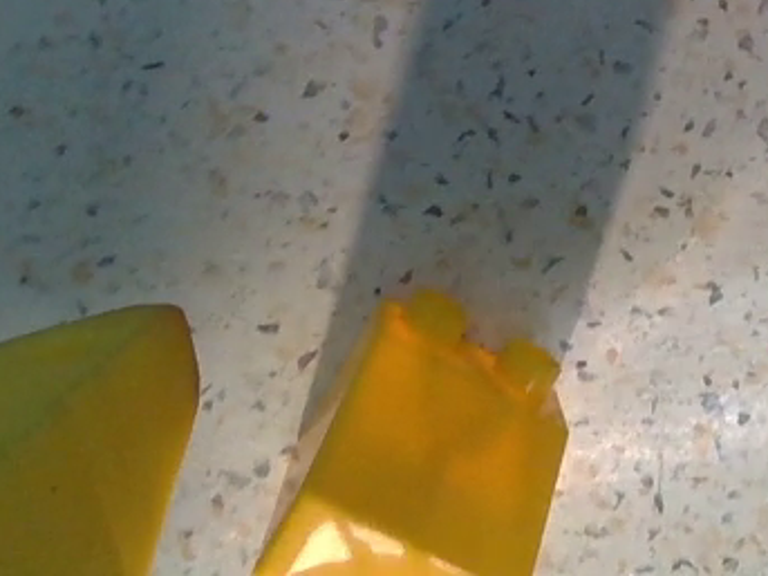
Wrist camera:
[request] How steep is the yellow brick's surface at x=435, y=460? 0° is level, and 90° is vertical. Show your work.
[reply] Normal (right, down, forward): x=0.25, y=-0.44, z=-0.87
Up: x=-0.06, y=0.29, z=-0.95
Result: 47 degrees.
